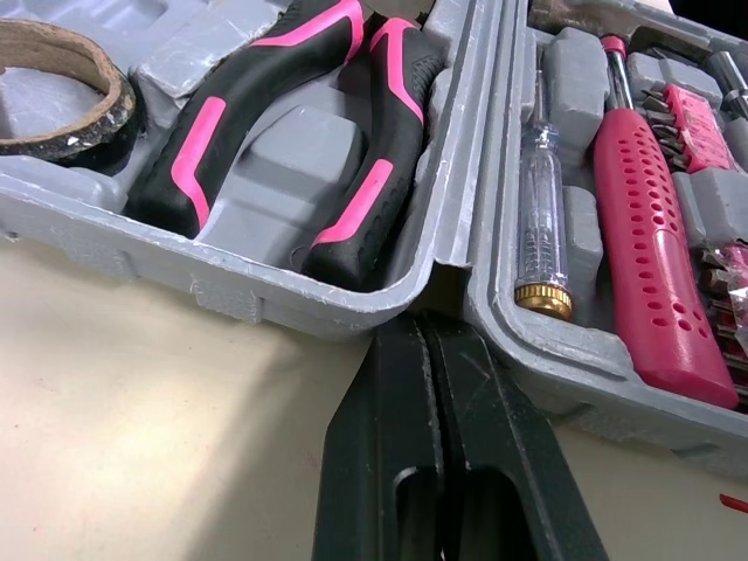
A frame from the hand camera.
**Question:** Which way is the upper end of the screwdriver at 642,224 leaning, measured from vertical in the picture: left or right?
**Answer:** Left.

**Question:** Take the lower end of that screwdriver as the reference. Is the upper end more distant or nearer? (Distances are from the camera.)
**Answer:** More distant.

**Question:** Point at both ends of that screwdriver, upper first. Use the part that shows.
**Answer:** 603,38 and 680,410

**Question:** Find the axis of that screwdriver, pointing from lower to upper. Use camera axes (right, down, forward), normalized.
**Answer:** (0.22, -0.75, 0.62)

